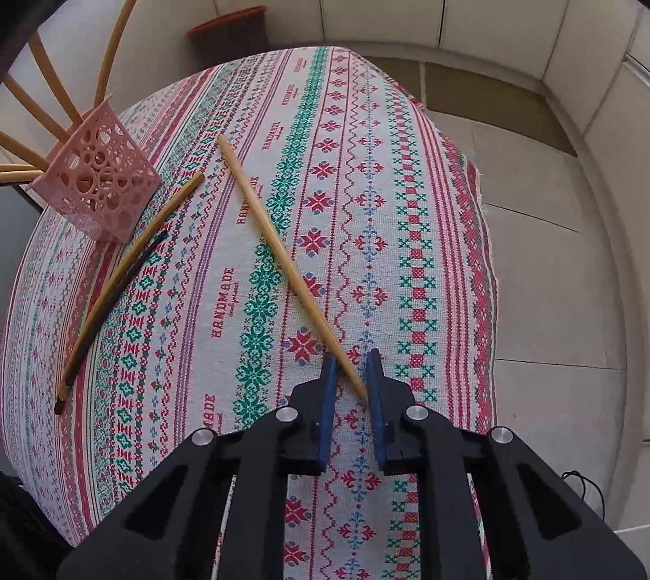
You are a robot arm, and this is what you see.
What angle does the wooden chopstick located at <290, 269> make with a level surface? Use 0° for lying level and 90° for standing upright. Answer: 0 degrees
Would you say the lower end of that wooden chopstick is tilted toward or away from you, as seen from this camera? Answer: toward
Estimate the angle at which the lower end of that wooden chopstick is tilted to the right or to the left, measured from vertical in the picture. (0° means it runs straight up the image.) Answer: 29 degrees right
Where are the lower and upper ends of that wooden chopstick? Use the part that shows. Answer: <369, 401> and <220, 135>
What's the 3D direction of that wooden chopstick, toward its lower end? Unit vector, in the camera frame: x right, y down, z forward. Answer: x=0.49, y=0.78, z=-0.39
